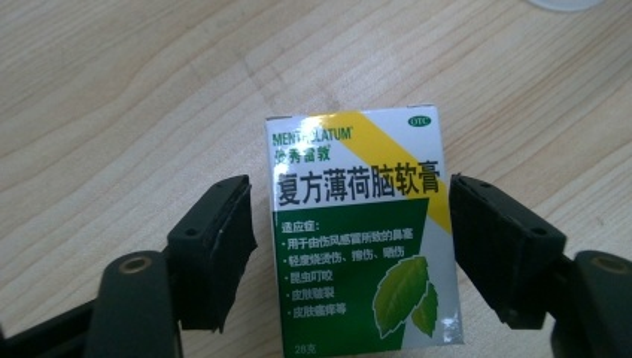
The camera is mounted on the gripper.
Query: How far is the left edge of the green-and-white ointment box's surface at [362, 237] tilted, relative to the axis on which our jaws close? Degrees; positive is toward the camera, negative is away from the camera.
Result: 2
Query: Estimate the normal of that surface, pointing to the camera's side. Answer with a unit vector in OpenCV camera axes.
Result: [0.03, -0.08, -1.00]
